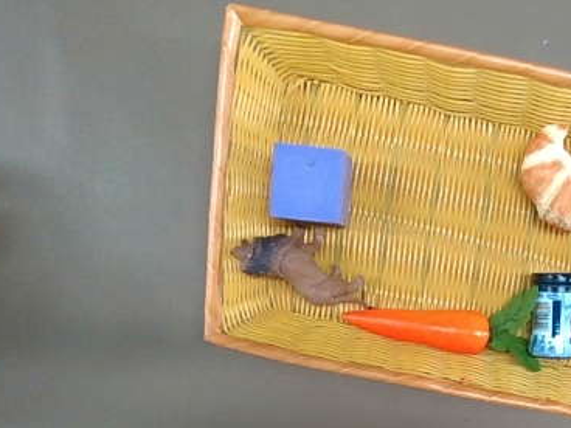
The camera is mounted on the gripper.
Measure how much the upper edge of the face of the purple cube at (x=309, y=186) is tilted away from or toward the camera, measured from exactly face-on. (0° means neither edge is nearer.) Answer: away by 8°
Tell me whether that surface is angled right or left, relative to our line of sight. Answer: left
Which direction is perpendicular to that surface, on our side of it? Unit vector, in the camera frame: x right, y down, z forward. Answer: (-0.25, -0.09, -0.96)
